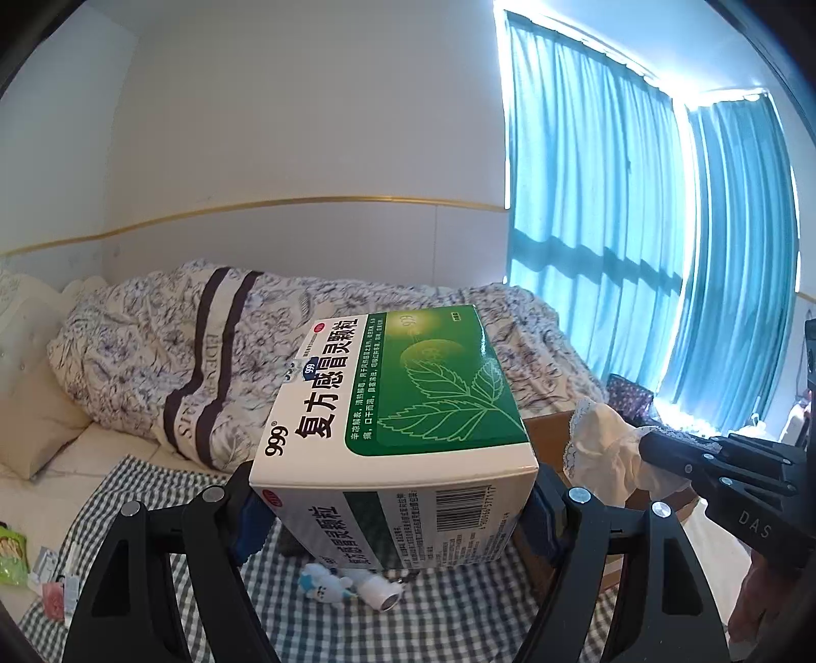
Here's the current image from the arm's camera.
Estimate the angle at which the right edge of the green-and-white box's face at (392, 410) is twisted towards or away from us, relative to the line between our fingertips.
7 degrees towards us.
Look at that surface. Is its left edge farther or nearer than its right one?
Farther.
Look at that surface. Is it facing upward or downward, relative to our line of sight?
Upward.
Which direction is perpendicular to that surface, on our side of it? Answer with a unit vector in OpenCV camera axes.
[-0.09, -0.83, -0.55]
